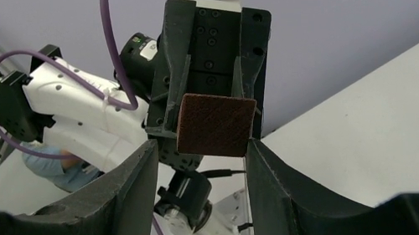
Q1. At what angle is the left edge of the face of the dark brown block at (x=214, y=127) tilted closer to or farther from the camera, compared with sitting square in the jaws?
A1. 2° closer to the camera.

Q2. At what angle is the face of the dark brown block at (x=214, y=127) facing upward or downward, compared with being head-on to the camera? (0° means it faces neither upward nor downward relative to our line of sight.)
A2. 18° downward.

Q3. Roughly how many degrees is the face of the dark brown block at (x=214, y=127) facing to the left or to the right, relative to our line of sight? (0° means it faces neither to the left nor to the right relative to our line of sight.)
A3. 3° to the right.

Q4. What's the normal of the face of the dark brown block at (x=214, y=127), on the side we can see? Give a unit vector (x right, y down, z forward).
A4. x=0.04, y=0.29, z=-0.96

